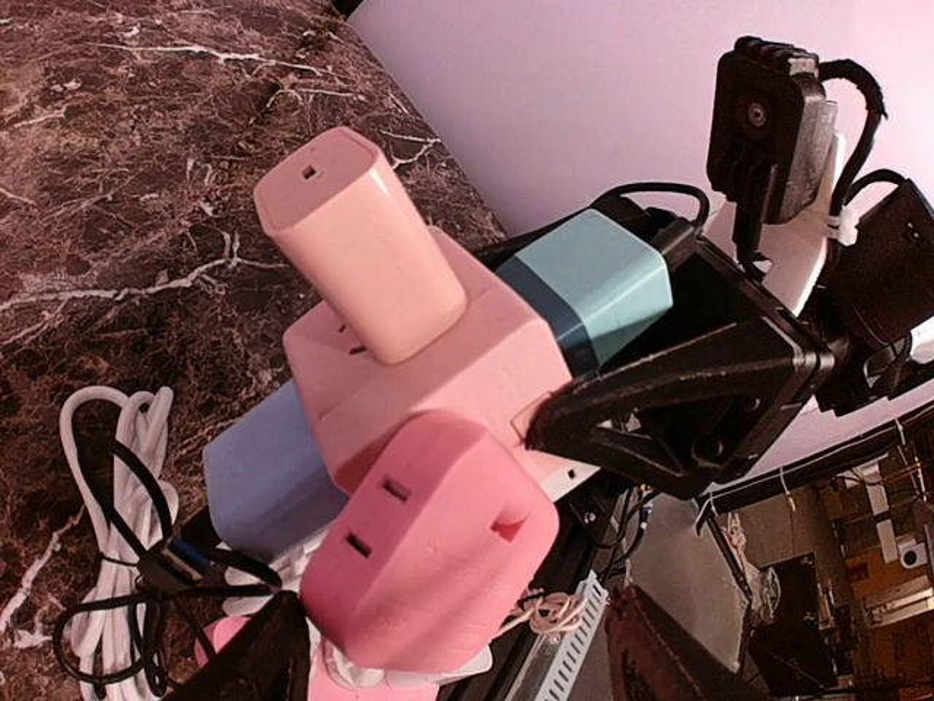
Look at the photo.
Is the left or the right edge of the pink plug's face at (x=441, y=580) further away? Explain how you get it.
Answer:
Normal (right, down, forward): x=0.66, y=0.12, z=-0.74
Result: right
